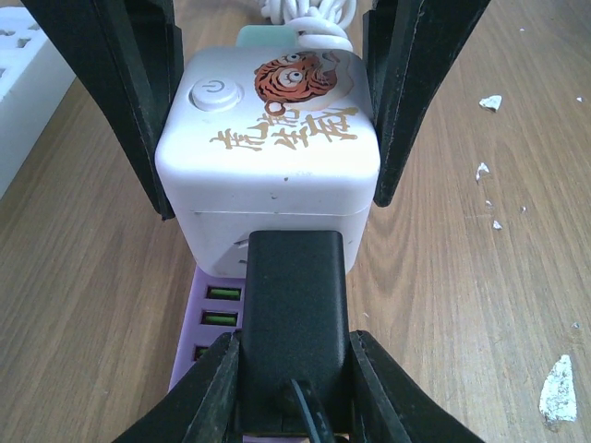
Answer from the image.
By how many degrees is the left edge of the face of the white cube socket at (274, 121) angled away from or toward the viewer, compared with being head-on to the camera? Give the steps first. Normal (right, down, forward): (0.00, -0.53, -0.85)
Result: 4° away from the viewer
